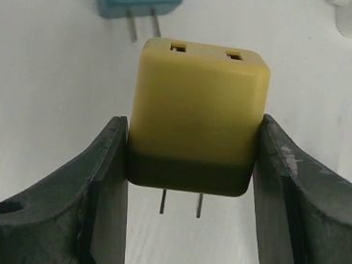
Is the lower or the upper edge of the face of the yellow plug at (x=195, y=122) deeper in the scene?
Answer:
The lower edge
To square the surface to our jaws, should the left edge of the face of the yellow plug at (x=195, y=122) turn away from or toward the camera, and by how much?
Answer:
Turn it away from the camera by 2°
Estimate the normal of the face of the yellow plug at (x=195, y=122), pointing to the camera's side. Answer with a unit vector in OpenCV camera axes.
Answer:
[-0.02, 0.33, -0.94]
